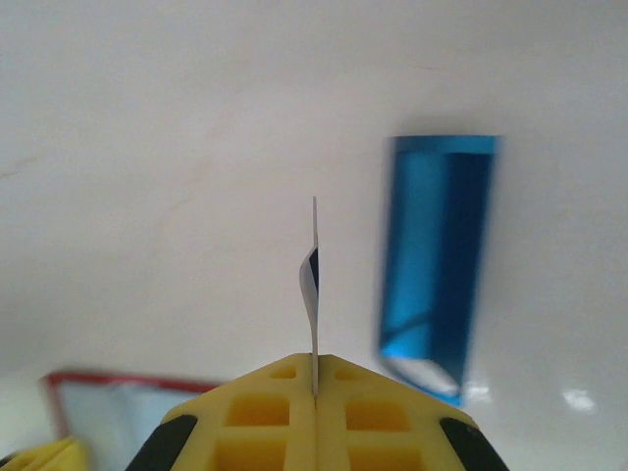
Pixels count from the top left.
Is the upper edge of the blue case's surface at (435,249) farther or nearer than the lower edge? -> nearer
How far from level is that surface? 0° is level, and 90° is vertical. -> 1 degree
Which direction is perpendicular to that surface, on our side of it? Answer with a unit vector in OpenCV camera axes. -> [-0.32, 0.20, -0.93]
